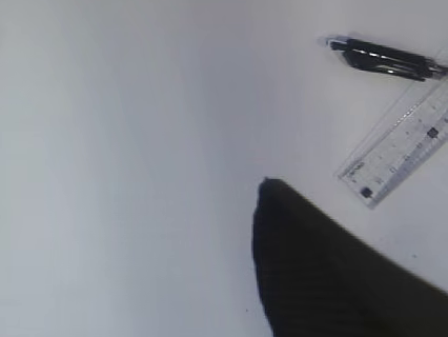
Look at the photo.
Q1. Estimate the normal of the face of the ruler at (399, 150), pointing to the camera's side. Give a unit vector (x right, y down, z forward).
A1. x=0.19, y=0.23, z=-0.95

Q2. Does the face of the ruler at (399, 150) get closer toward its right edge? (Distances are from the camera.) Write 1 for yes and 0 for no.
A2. 0

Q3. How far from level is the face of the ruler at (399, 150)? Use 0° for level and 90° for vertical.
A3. 1°

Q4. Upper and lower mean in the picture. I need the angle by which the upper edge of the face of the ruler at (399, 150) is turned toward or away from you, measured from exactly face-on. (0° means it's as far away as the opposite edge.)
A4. 12° toward

